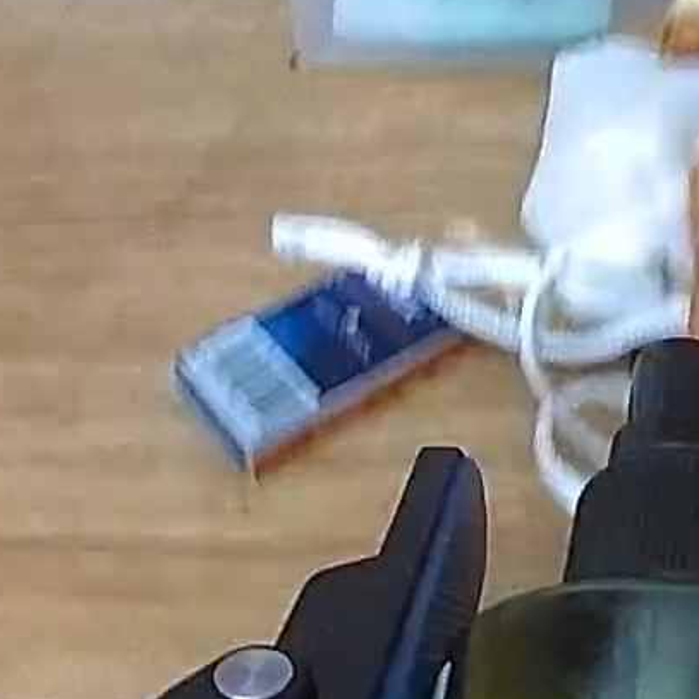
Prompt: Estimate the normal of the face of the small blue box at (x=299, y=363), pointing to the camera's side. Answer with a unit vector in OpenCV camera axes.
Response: x=-0.10, y=-0.69, z=-0.72

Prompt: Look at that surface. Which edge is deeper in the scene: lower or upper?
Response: the upper edge

